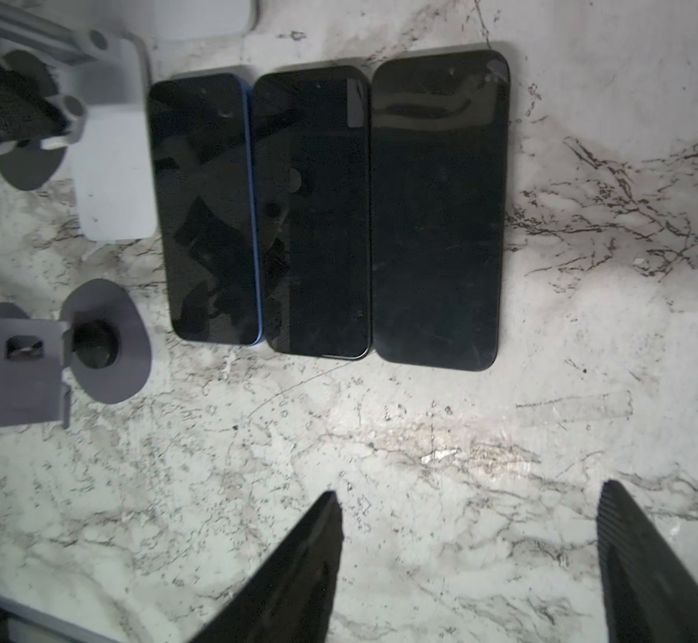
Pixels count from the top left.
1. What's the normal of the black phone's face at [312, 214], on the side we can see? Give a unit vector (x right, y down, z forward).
x=-0.47, y=0.16, z=-0.87
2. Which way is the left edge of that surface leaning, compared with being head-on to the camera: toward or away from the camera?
Away from the camera.
